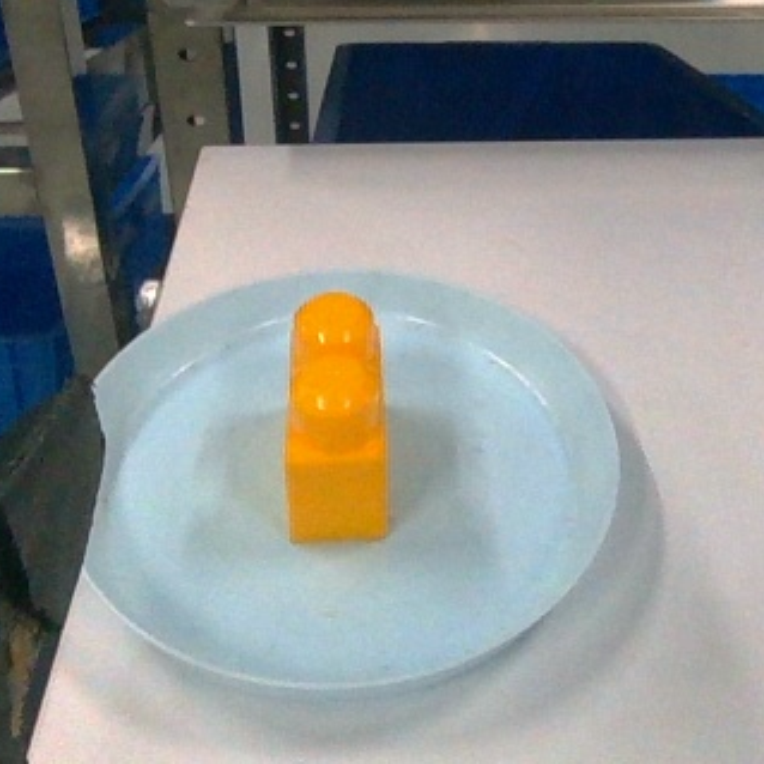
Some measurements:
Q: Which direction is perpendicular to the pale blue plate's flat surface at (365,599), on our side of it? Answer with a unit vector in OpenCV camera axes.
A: [0.01, -0.74, -0.68]
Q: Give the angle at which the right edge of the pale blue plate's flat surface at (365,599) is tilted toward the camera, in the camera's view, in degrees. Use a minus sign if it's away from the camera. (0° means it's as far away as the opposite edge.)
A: 0
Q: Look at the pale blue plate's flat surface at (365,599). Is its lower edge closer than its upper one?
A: Yes.
